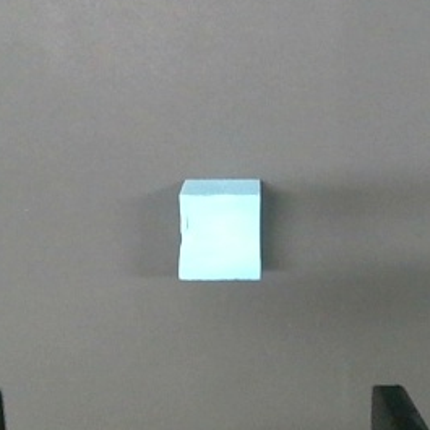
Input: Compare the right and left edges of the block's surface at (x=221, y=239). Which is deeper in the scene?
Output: The left edge
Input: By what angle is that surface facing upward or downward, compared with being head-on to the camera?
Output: 10° downward
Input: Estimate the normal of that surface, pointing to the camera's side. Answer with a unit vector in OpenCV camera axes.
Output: [-0.21, 0.13, -0.97]
